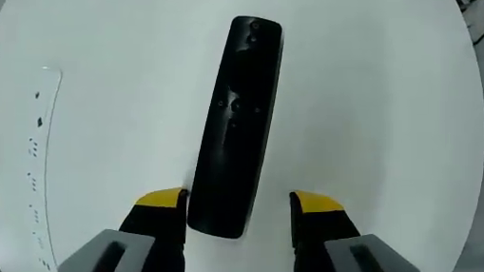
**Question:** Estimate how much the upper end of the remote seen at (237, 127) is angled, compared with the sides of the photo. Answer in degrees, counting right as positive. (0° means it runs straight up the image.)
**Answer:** 12

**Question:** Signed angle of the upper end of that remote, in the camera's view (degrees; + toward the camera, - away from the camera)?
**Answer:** -5

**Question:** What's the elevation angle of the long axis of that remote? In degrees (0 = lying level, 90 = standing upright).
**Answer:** 0 degrees

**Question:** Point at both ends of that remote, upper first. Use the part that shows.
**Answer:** (259, 18) and (214, 235)

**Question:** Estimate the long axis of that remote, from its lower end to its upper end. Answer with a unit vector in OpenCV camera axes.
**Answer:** x=0.20, y=-0.98, z=0.03

